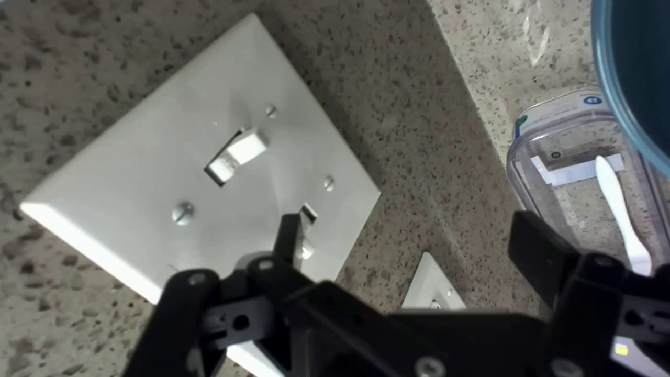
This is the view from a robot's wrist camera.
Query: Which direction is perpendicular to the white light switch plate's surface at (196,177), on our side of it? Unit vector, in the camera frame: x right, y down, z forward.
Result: (0.72, -0.09, -0.69)
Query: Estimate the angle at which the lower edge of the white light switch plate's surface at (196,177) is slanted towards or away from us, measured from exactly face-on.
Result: Towards by 7 degrees
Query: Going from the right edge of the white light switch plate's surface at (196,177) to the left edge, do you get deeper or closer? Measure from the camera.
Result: Closer
